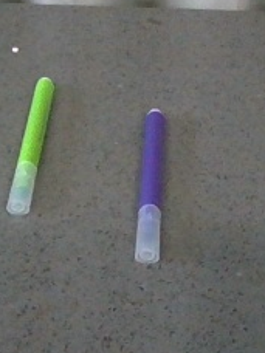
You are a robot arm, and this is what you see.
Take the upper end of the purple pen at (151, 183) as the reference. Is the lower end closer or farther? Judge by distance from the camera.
closer
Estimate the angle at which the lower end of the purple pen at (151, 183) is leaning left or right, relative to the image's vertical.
left by 4 degrees
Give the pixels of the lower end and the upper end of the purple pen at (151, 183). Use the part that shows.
(146, 262) and (156, 109)
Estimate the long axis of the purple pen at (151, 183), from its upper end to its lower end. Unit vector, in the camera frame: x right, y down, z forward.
[-0.07, 0.74, -0.67]
